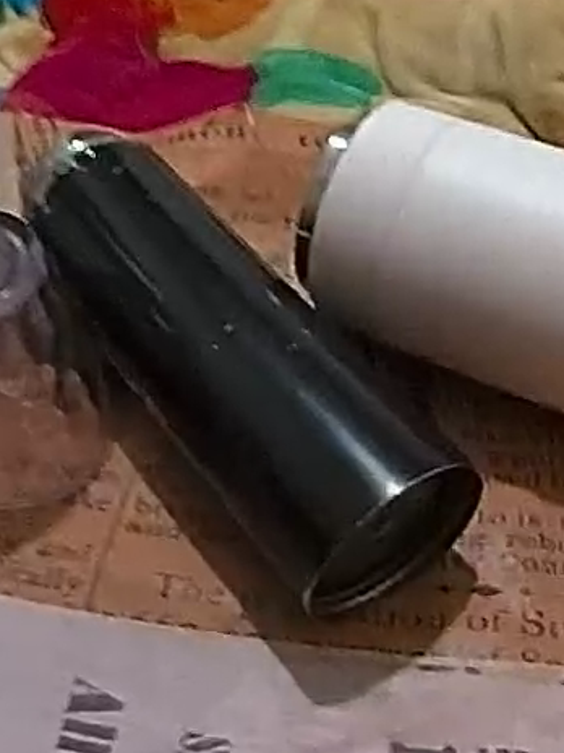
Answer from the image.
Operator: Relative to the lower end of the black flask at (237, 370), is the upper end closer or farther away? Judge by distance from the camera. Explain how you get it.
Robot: Ends: upper (62, 154); lower (418, 580)
Axis, lower to upper (right, down, forward): [-0.56, -0.64, 0.54]
Result: Farther away.
